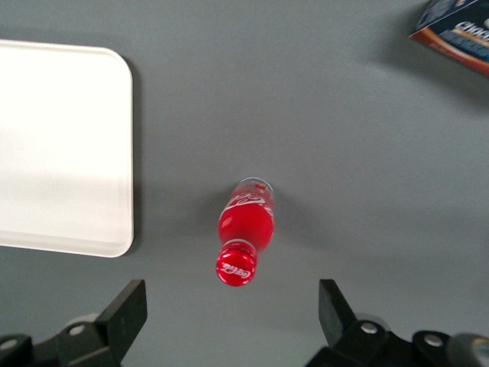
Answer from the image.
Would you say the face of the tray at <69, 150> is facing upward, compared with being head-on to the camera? nope
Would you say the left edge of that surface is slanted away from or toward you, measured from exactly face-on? away
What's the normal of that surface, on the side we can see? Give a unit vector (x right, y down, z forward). [-0.07, 0.22, -0.97]
